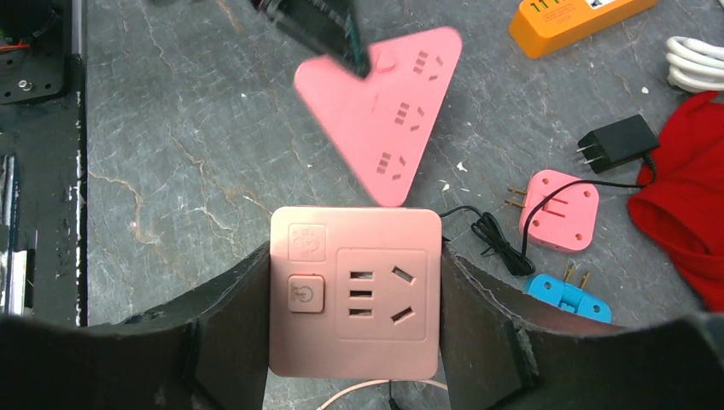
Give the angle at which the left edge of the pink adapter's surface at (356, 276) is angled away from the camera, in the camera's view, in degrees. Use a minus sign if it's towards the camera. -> 1
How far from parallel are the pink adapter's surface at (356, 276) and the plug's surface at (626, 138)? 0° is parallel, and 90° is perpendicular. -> 12 degrees
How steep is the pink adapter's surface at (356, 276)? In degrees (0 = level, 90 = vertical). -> 12 degrees
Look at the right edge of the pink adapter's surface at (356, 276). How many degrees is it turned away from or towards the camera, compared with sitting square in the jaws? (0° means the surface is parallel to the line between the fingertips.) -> 1 degree towards the camera
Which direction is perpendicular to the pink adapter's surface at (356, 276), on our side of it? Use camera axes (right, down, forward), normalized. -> x=-0.01, y=-0.10, z=-0.99
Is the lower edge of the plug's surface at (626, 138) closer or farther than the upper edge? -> Closer
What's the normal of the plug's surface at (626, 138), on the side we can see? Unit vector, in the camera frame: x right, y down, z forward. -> x=-0.02, y=-0.30, z=-0.95
